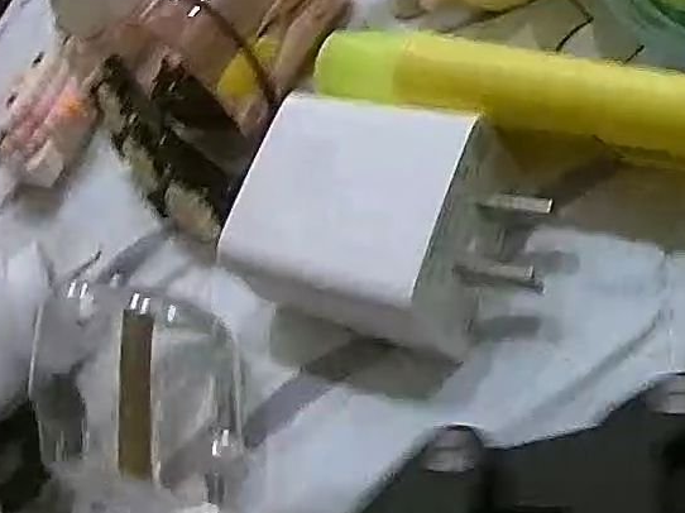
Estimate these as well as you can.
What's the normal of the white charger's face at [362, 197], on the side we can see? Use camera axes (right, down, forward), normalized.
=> x=-0.52, y=-0.46, z=-0.72
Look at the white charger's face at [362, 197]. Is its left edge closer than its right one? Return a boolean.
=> false
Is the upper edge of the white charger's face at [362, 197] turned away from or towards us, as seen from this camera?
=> away
